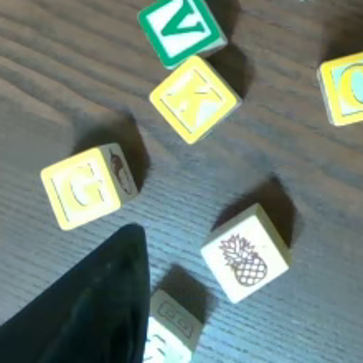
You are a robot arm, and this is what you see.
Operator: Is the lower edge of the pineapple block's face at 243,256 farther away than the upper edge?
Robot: yes
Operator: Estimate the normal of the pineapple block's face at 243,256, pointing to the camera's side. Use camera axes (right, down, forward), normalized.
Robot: [-0.20, 0.14, -0.97]
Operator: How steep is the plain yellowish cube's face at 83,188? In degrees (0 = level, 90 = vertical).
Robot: 1°
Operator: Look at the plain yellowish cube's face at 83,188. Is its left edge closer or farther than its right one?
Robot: farther
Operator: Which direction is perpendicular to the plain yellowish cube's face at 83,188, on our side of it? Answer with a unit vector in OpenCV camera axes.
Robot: [-0.17, 0.14, -0.97]
